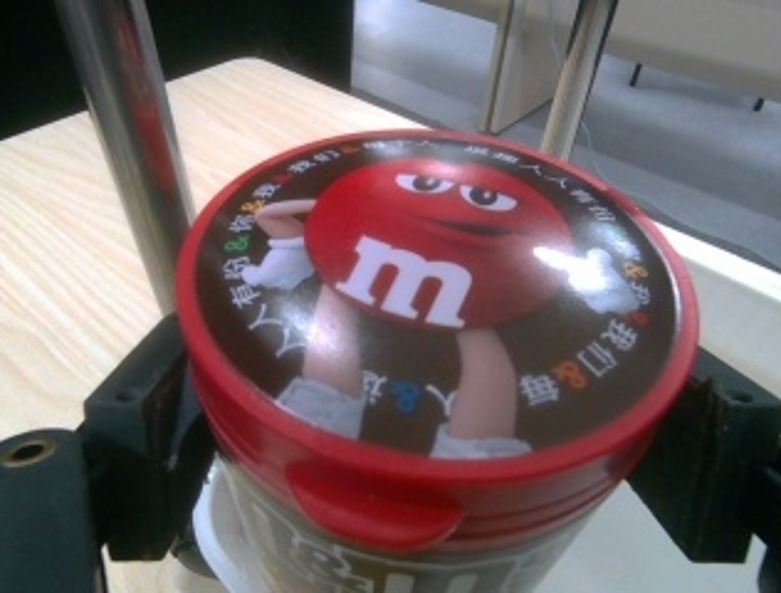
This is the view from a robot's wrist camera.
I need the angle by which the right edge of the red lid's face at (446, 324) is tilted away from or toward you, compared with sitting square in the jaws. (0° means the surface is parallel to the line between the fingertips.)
2 degrees away from me

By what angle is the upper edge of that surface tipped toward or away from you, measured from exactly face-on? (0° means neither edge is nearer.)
41 degrees away from me

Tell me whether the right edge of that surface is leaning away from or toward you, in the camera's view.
away from me

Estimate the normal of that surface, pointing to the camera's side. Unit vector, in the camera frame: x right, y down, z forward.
x=0.10, y=-0.69, z=-0.72

